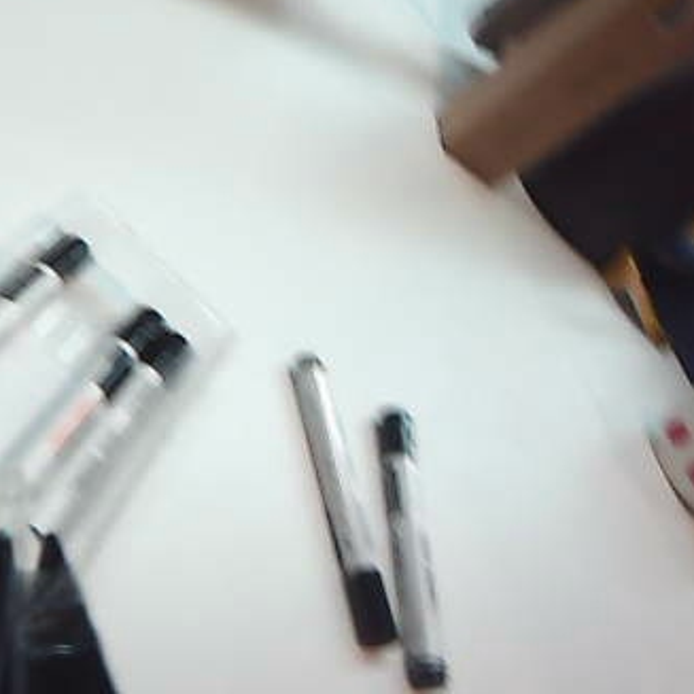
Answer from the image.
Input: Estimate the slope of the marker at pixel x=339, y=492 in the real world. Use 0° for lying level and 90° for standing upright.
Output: 0°
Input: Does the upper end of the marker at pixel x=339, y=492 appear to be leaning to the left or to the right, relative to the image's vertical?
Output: To the left
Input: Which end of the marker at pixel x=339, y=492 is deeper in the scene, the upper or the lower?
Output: The upper end
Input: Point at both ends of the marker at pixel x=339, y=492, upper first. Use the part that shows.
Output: x=301, y=354 and x=380, y=645
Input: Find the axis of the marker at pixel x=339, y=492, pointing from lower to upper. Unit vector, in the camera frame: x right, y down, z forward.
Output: (-0.24, -0.82, 0.53)
